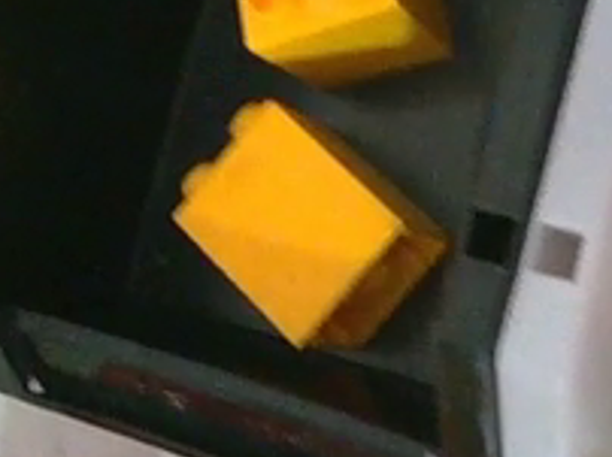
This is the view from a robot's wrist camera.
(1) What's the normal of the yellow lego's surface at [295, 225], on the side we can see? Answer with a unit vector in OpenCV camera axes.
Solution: (-0.40, -0.11, -0.91)
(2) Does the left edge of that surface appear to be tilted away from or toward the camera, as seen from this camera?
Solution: Away from the camera
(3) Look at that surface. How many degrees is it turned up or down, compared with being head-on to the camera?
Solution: 7° up
